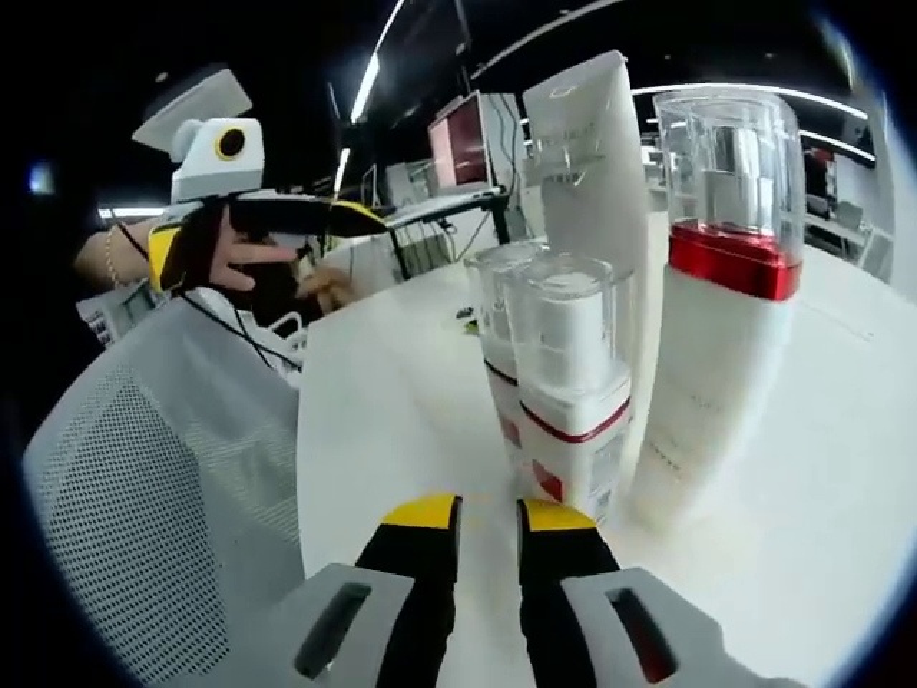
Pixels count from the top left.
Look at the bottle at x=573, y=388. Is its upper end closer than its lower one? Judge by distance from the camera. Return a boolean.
True
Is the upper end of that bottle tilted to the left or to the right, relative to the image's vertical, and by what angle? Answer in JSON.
{"direction": "left", "degrees": 1}
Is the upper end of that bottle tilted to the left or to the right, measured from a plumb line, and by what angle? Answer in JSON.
{"direction": "right", "degrees": 1}
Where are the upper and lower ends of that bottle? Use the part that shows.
x=564, y=253 and x=569, y=523
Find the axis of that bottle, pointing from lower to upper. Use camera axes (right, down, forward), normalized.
[-0.19, -0.92, -0.35]
